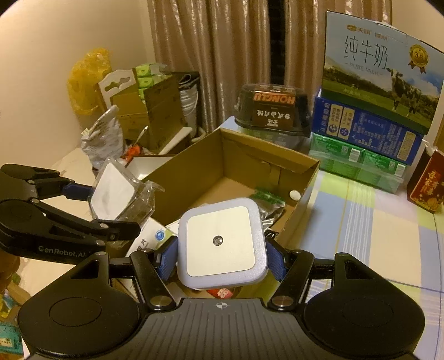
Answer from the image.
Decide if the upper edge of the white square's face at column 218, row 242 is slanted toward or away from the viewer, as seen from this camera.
away from the viewer
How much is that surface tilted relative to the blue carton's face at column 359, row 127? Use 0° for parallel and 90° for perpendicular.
73°
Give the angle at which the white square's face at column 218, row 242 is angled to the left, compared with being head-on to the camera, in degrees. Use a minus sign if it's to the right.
17
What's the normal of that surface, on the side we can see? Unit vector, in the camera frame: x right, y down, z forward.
x=-0.26, y=-0.56, z=-0.78
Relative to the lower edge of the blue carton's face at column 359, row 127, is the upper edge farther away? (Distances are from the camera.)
no
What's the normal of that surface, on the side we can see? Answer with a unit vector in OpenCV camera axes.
x=-0.49, y=0.59, z=-0.64
